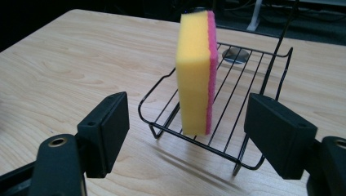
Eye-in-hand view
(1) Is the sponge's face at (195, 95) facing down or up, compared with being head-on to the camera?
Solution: Down
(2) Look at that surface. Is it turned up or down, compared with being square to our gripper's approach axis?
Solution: Down
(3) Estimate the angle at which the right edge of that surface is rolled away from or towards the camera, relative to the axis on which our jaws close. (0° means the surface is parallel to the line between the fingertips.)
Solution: 6 degrees towards the camera
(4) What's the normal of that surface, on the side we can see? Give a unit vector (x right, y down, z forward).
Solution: (-0.11, 0.75, -0.66)
